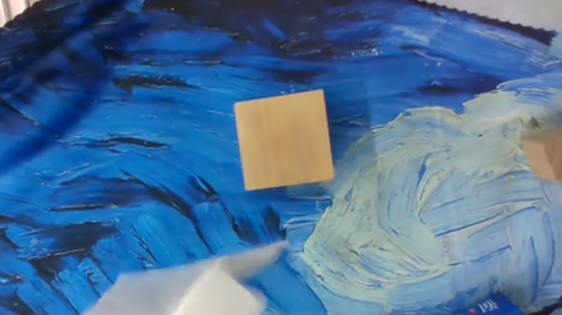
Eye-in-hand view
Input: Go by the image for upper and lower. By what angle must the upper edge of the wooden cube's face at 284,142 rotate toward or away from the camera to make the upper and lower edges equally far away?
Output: turn it away from the camera by 3°
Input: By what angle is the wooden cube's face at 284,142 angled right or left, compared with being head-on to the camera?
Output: right by 5°
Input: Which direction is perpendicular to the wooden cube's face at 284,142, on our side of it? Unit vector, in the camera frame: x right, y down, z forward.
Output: (0.09, 0.08, -0.99)
